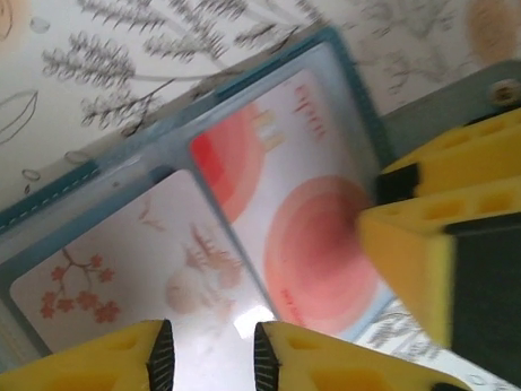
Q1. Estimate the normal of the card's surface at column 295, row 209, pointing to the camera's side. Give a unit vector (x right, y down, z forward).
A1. [0.58, -0.04, -0.82]

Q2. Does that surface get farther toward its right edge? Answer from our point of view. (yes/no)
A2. Yes.

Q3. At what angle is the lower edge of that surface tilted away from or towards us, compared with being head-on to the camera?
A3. Towards by 1°.

